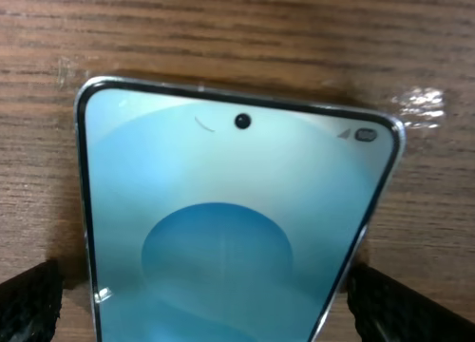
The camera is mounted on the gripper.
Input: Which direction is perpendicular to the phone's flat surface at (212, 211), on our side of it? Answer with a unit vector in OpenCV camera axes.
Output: (0.09, 0.45, -0.89)
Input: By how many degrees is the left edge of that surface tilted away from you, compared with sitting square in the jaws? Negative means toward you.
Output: -1
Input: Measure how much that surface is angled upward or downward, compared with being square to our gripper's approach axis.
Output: Downward by 1°.
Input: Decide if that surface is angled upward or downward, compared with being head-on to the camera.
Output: Downward.
